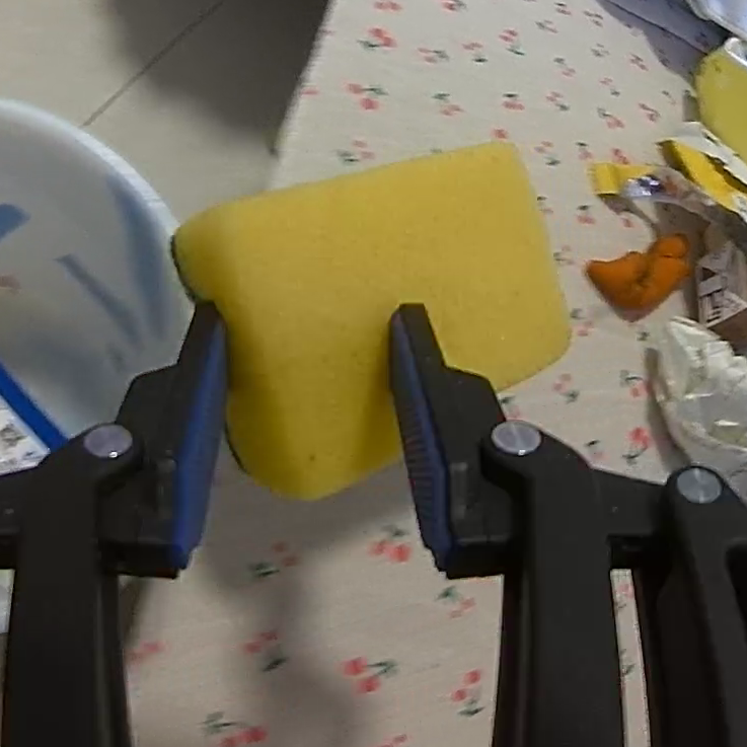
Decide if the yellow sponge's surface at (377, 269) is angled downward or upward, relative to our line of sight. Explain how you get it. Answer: Normal (right, down, forward): [0.45, -0.08, -0.89]
Result: Up
